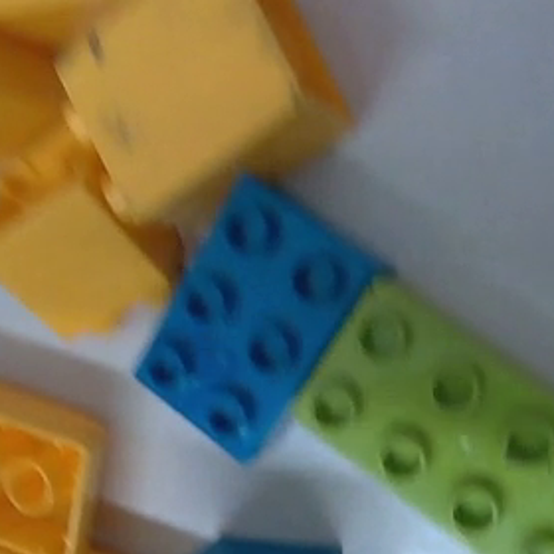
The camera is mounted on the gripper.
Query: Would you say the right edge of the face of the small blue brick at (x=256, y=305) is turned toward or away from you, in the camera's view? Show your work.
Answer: Normal (right, down, forward): [-0.34, -0.01, -0.94]
Result: toward
